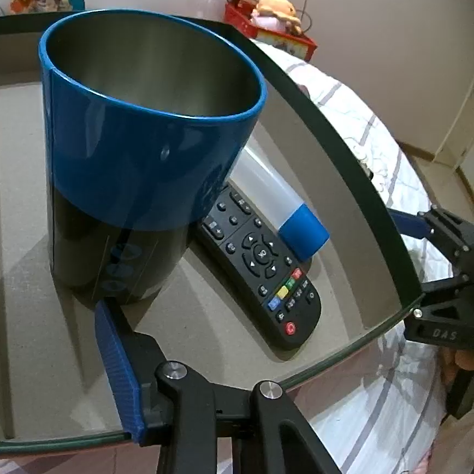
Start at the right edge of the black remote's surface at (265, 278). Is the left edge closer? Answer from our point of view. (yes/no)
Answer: Yes
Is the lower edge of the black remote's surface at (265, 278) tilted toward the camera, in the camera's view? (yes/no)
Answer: Yes
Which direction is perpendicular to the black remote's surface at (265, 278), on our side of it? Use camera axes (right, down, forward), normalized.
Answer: x=0.49, y=-0.47, z=-0.73
